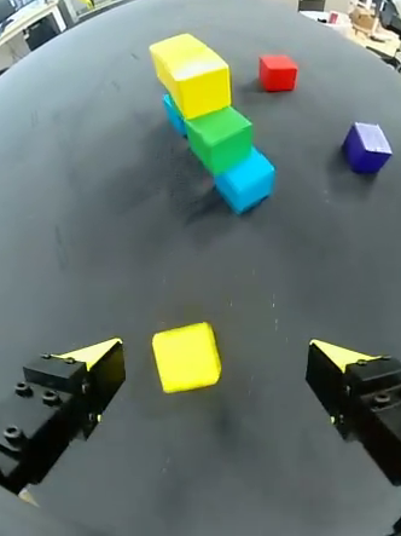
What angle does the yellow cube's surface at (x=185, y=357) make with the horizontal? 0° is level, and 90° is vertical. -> 7°.
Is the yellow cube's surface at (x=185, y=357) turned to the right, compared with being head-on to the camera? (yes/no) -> No.
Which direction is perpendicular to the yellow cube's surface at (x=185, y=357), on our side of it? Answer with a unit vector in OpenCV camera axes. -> [-0.10, -0.35, -0.93]
